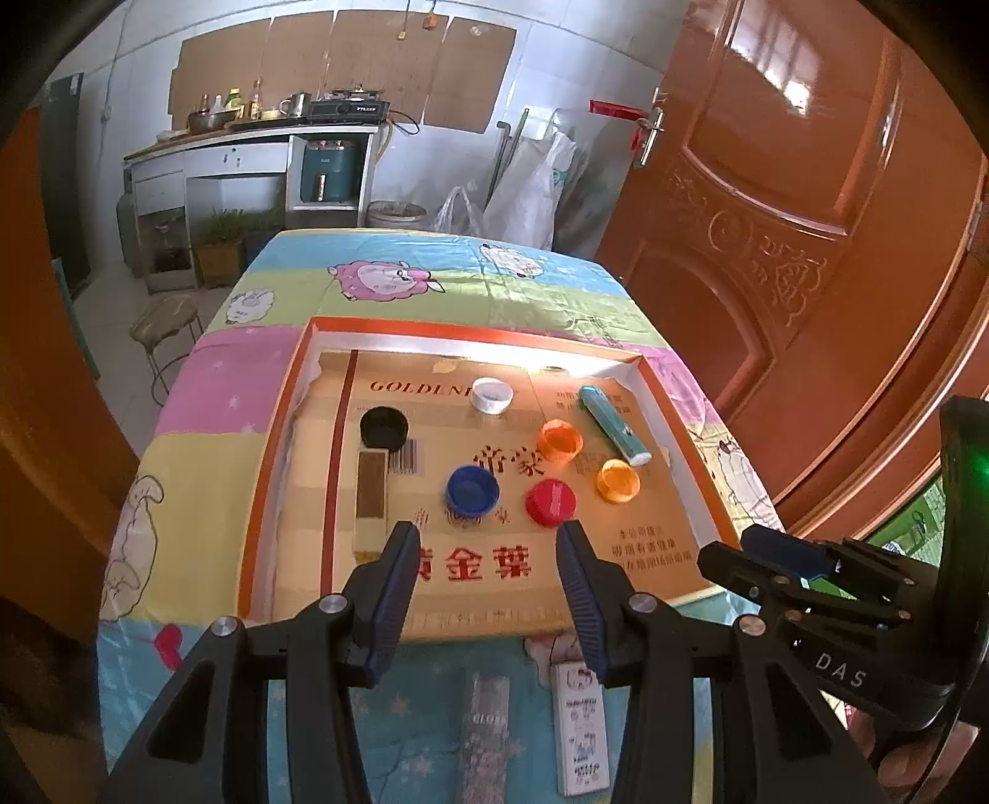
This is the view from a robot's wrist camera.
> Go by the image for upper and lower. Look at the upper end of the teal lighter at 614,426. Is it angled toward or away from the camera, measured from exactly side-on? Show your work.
Ends: upper 583,386; lower 644,466
Axis, lower to upper (right, down, forward): (-0.38, -0.65, 0.66)
Result: away from the camera
